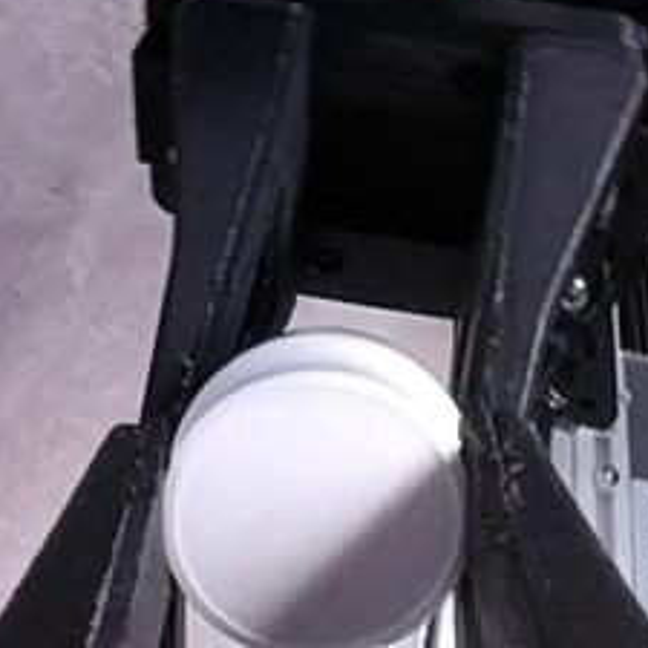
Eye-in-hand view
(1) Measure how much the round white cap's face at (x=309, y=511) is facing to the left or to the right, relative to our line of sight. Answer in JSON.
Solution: {"direction": "right", "degrees": 4}
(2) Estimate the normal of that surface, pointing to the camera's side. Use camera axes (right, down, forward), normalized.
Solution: [0.08, 0.03, -1.00]
